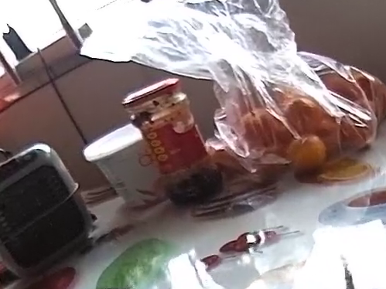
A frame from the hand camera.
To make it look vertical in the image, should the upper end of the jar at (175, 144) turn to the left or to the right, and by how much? turn it 23° to the right
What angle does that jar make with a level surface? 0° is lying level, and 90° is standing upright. 87°
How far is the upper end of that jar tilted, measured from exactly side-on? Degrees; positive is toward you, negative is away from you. 14
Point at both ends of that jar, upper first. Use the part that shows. (149, 86) and (200, 203)
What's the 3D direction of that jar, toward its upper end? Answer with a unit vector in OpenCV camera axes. x=-0.35, y=-0.90, z=-0.25
